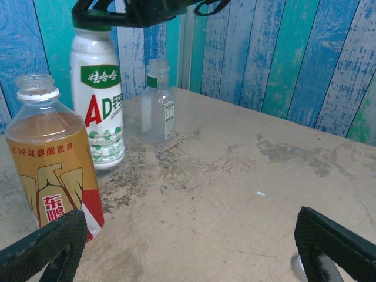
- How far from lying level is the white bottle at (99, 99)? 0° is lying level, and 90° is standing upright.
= 89 degrees
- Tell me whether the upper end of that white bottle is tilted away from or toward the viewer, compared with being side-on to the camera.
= toward
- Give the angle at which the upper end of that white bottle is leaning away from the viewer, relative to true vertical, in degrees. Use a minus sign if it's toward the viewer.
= 0
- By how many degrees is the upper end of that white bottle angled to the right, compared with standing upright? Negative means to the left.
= -1
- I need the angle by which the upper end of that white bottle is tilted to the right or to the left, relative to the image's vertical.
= left by 7 degrees
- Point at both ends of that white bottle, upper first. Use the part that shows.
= (89, 21) and (108, 168)
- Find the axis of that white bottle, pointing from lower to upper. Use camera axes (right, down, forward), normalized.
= x=0.06, y=-0.87, z=-0.49
